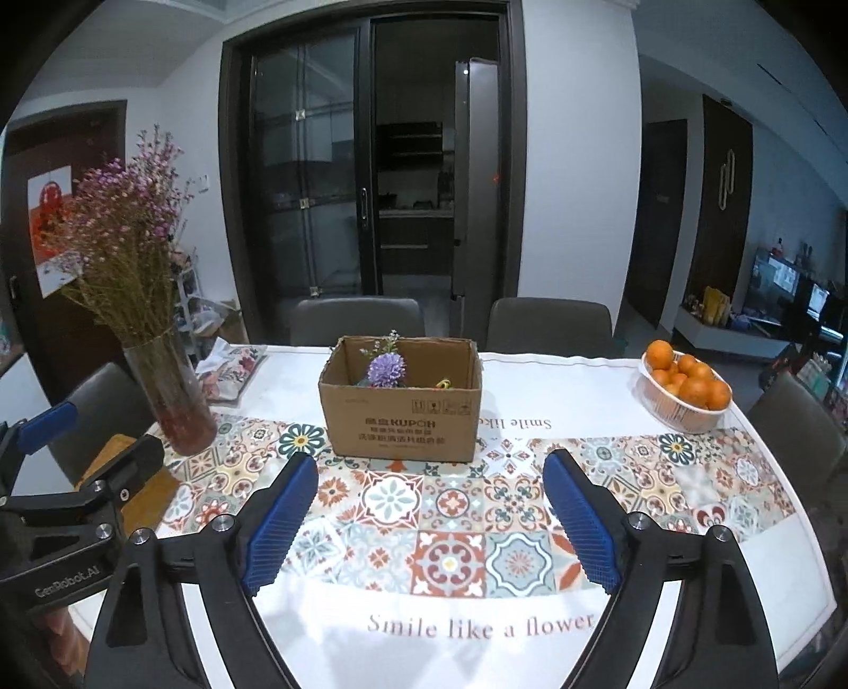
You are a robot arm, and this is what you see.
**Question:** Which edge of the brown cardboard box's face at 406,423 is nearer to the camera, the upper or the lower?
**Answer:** upper

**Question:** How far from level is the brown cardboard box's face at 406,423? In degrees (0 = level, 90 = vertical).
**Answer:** 90°

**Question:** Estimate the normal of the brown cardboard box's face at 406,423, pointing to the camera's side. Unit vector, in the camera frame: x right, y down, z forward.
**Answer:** [-0.07, 0.49, -0.87]

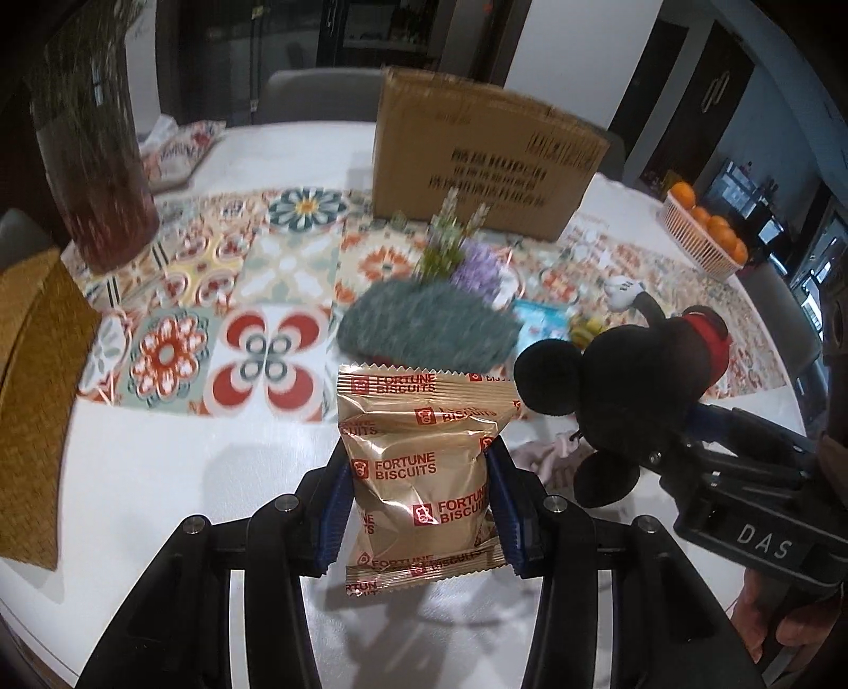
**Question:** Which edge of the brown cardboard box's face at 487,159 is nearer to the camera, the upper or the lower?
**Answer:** upper

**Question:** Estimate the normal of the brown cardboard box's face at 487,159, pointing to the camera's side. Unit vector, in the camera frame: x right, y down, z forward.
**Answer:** [0.10, 0.84, -0.54]

